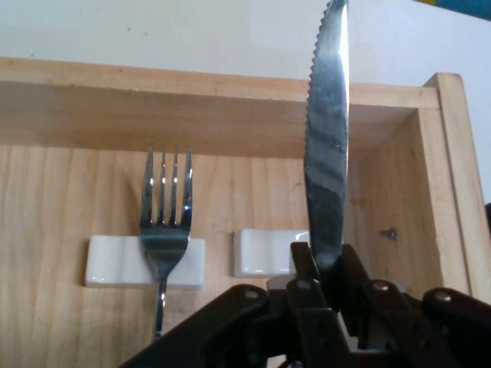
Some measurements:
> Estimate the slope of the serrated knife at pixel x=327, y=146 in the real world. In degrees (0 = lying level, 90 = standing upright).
35 degrees
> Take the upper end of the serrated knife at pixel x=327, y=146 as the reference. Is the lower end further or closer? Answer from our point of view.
further
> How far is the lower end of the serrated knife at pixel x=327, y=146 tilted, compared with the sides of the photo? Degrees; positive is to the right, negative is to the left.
-1
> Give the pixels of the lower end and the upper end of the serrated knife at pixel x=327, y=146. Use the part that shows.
x=325, y=284 and x=331, y=0
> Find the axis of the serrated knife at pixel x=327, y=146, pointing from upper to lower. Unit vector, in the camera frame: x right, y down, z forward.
[0.02, 0.97, 0.23]
